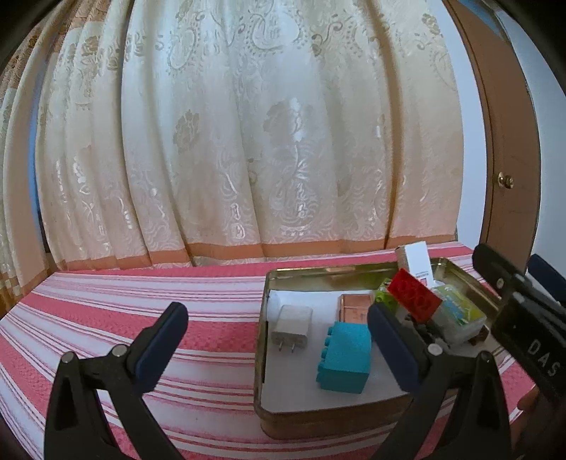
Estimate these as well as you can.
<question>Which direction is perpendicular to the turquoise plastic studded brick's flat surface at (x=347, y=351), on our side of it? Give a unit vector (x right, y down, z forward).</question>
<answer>[-0.05, -0.96, -0.29]</answer>
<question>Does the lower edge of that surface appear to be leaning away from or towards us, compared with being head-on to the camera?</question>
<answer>towards</answer>
